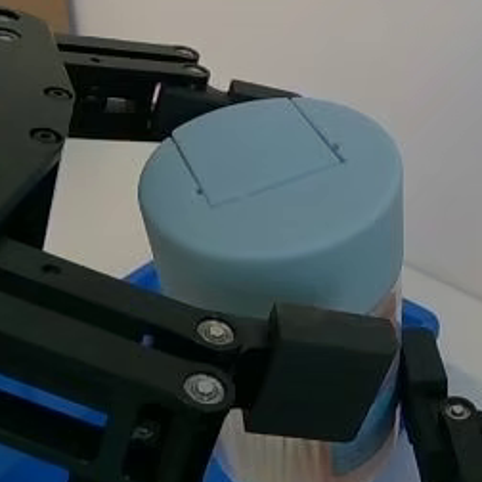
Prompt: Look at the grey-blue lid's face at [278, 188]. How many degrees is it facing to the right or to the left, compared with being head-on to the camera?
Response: 5 deg to the left

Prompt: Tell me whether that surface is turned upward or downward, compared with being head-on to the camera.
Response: upward

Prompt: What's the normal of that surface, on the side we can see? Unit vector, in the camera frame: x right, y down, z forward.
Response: [-0.09, -0.73, -0.68]

